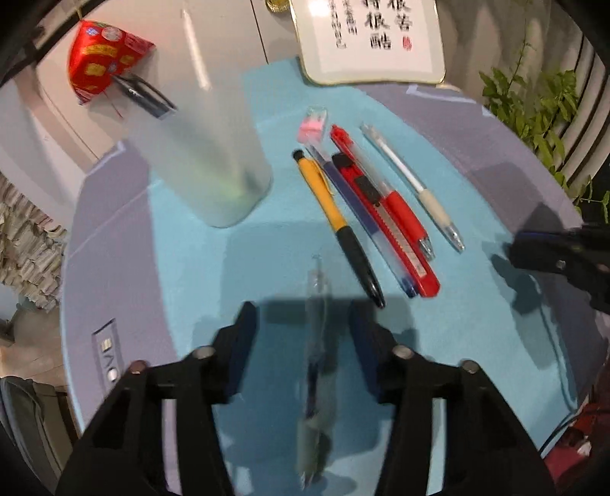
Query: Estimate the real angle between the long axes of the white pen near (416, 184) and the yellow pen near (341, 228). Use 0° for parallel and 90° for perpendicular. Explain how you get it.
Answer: Ends: upper (362, 124); lower (461, 251)
Axis, lower to upper (right, down, forward): x=-0.35, y=-0.83, z=0.44
Other ends: upper (297, 149); lower (380, 309)
Other axis, lower to upper: x=-0.34, y=-0.83, z=0.45
Result: 1°
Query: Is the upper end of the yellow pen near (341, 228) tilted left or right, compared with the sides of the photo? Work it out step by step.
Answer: Ends: upper (297, 149); lower (380, 309)
Result: left
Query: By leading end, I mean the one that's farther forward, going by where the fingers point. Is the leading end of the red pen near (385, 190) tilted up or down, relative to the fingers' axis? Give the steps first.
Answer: Ends: upper (330, 126); lower (432, 259)
Axis, lower to upper (right, down, forward): x=-0.36, y=-0.81, z=0.47
Fingers: x=-0.01, y=-0.26, z=0.97
Result: up
